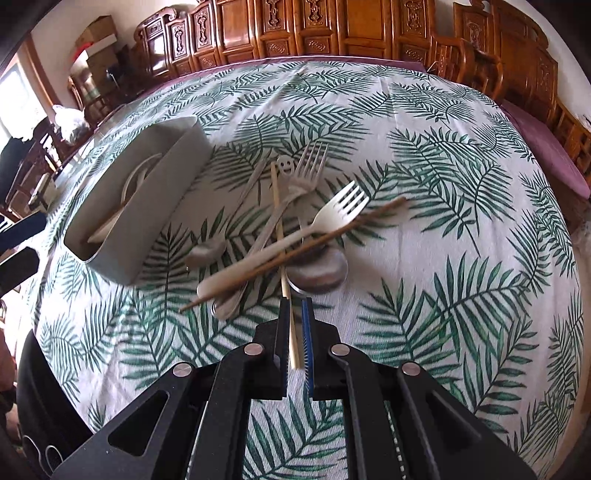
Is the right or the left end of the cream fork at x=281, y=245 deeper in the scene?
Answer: The right end.
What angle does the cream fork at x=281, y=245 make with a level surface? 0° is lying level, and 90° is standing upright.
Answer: 2 deg.
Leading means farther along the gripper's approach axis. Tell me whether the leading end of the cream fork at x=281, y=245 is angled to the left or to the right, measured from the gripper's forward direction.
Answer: To the right.
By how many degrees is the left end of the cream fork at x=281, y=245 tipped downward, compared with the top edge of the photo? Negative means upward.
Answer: 29
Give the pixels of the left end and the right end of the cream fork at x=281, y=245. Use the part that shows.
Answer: x=196, y=293 and x=368, y=197
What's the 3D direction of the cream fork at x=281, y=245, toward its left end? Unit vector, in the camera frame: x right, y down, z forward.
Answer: (-0.85, 0.48, -0.20)
